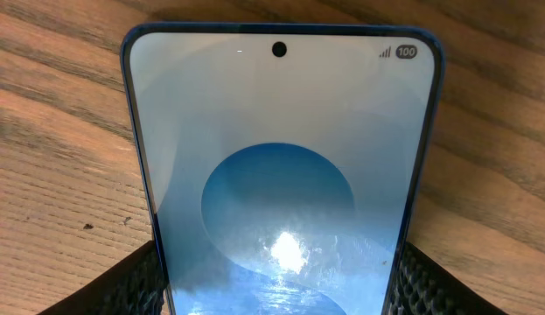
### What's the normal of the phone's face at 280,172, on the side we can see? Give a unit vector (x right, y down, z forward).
(-0.07, 0.41, -0.91)

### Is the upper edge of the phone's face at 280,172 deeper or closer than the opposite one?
Closer

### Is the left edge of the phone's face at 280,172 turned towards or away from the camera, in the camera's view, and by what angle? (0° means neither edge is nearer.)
Away by 3 degrees

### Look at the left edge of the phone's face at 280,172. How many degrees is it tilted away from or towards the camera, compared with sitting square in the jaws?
Away by 2 degrees

